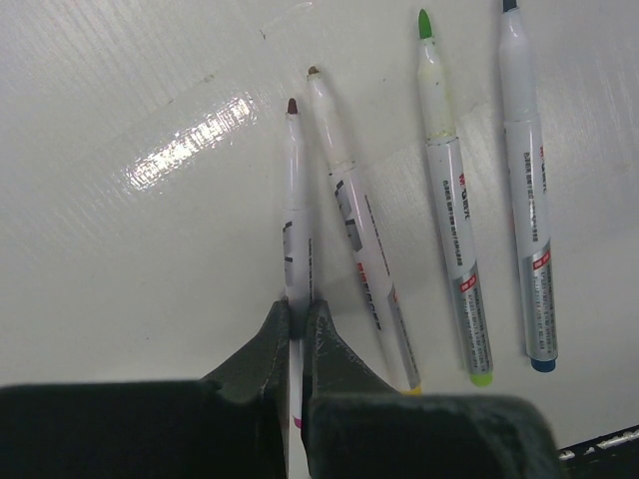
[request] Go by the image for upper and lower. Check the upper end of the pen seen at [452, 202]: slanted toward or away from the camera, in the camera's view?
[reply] toward
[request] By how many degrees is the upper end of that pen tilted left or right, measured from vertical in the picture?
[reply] left by 9 deg
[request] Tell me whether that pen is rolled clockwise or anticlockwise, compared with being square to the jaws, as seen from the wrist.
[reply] anticlockwise
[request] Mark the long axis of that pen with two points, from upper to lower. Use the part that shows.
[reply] [420, 10] and [480, 386]
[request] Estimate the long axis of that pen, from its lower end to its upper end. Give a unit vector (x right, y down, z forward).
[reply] [-0.28, -0.89, -0.37]
